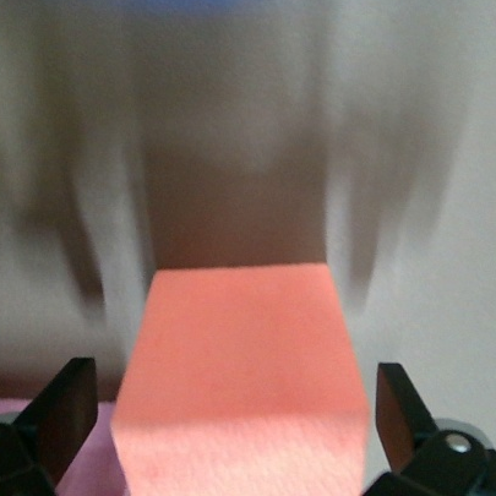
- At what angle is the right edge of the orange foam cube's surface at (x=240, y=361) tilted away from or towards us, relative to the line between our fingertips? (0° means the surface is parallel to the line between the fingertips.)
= Towards us by 1 deg.
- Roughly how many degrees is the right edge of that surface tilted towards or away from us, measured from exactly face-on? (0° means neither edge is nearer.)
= Towards us by 6 deg.
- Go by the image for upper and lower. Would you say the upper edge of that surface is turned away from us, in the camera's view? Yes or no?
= Yes.
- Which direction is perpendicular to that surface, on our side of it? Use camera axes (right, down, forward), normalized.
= [-0.06, -0.85, -0.52]
